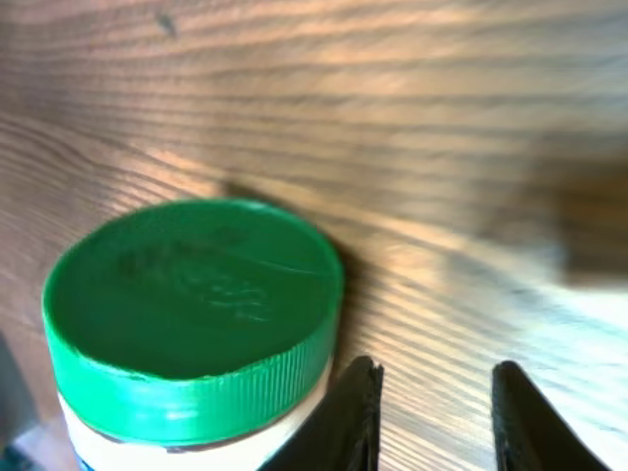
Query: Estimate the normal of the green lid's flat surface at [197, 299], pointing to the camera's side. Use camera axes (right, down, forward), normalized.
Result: (0.11, -0.73, -0.68)
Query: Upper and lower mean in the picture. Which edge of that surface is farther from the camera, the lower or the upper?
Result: Upper
